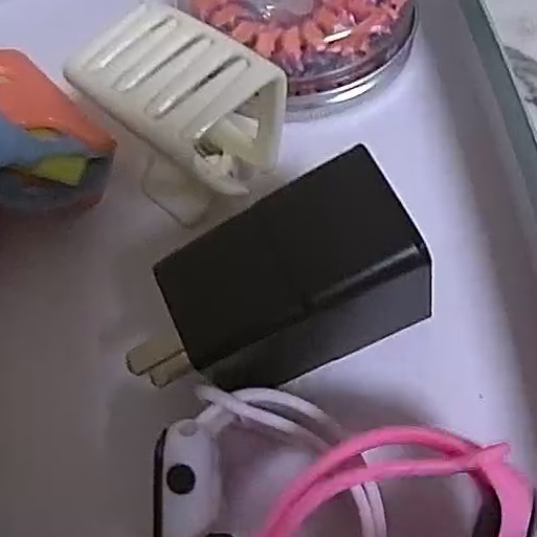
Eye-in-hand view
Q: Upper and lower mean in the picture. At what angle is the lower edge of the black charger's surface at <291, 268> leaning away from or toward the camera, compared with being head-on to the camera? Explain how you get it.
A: Normal (right, down, forward): x=-0.26, y=-0.36, z=-0.90
Result: 22 degrees toward
